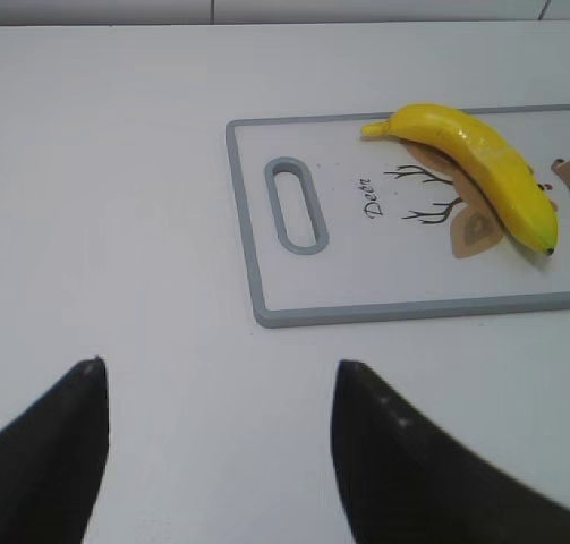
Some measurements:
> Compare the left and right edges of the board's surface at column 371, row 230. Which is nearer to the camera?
Left
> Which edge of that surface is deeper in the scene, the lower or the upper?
Upper
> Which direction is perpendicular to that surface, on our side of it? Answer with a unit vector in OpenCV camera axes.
[0.12, -0.62, -0.78]
